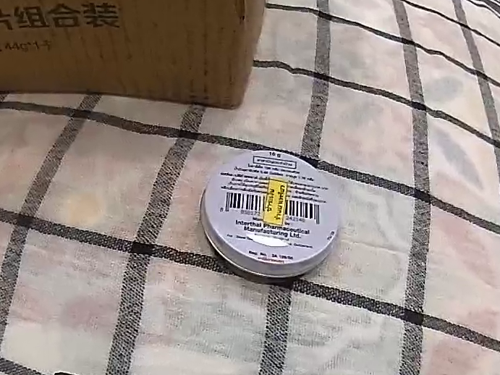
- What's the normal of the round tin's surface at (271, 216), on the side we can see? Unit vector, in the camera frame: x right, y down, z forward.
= [0.11, -0.56, -0.82]
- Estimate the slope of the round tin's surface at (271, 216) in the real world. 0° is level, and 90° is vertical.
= 1°.
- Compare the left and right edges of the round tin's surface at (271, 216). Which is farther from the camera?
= Right.
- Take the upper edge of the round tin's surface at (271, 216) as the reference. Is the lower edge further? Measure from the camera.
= No.
